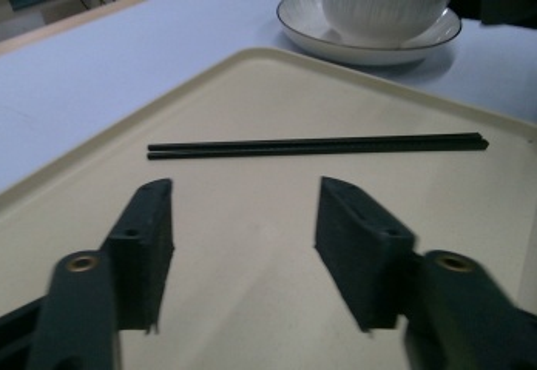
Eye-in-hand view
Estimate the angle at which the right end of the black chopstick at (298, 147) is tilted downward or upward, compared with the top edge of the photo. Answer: Up by 2 deg
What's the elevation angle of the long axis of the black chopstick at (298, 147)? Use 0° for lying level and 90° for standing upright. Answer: 0 deg
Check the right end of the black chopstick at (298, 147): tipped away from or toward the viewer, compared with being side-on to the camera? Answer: Away
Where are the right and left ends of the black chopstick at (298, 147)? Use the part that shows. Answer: (488, 141) and (148, 152)
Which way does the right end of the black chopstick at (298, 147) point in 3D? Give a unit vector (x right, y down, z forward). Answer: [0.99, -0.03, 0.15]
